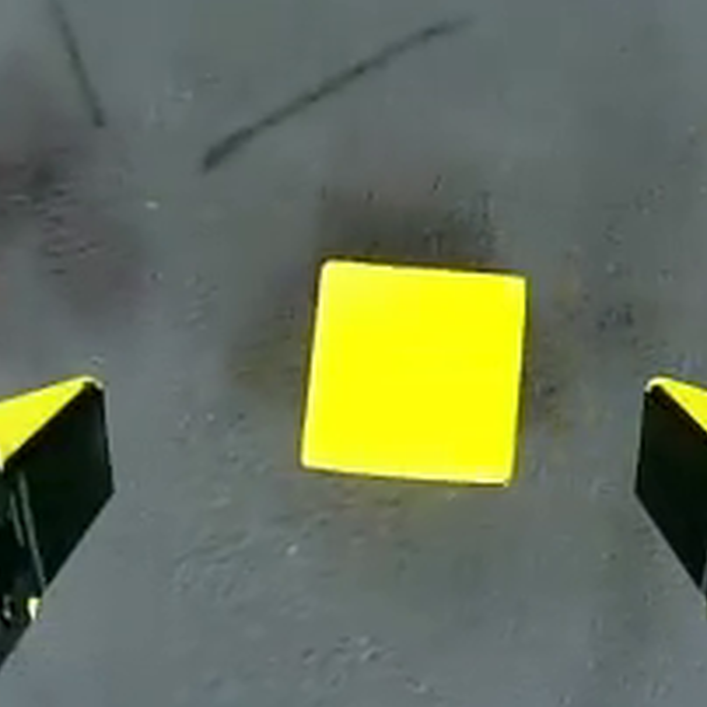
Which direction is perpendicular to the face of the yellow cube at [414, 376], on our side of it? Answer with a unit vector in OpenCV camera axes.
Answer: x=-0.05, y=-0.02, z=-1.00
